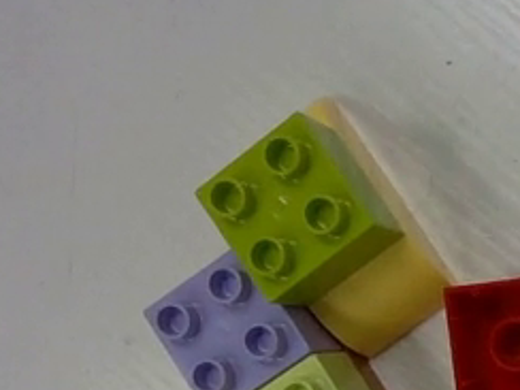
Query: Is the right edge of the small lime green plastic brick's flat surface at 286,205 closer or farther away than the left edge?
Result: Closer.
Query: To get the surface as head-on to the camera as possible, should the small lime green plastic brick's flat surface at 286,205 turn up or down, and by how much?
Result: Turn it down by 8°.
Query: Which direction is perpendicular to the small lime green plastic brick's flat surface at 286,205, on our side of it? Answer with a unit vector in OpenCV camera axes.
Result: [-0.48, -0.14, -0.87]
